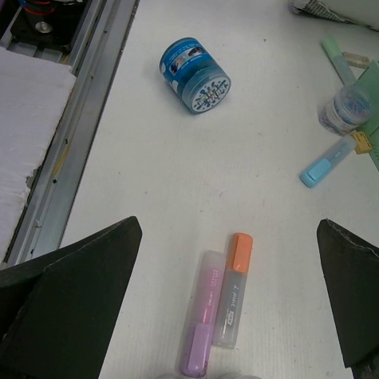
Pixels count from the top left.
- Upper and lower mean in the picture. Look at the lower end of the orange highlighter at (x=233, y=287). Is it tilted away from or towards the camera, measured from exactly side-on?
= Towards.
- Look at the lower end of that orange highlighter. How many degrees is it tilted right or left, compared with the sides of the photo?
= Left by 10°.
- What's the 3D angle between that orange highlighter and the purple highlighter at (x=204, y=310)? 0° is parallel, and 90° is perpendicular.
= 7°.
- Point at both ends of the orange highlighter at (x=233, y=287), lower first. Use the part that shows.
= (x=223, y=347) and (x=243, y=233)
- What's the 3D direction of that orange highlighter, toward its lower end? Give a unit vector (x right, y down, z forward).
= (-0.23, 0.89, -0.40)
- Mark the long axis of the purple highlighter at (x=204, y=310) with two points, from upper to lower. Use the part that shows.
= (x=215, y=251) and (x=192, y=377)
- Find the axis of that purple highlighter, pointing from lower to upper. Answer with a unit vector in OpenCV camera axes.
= (0.21, -0.83, 0.51)
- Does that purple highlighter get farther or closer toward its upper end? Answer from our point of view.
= Farther.
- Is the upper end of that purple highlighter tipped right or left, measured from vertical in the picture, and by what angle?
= Right by 10°.
